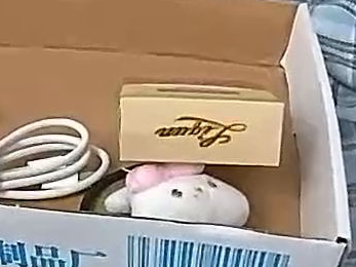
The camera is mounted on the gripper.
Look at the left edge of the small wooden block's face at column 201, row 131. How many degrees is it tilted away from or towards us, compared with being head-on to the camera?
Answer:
8 degrees towards
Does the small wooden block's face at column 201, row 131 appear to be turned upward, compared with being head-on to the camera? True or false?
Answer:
false
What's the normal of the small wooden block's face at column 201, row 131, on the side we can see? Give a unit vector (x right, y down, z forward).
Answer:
x=0.09, y=0.18, z=-0.98
